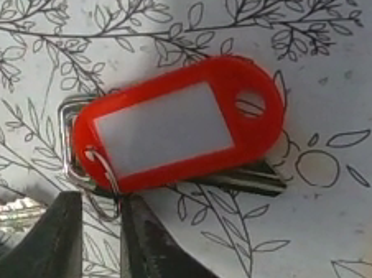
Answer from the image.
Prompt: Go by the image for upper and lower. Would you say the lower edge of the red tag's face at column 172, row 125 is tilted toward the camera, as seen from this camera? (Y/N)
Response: N

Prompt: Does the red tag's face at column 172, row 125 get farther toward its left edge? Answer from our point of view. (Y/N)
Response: Y

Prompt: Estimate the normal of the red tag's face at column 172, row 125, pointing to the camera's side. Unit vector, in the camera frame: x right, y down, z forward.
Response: (-0.37, 0.31, -0.88)

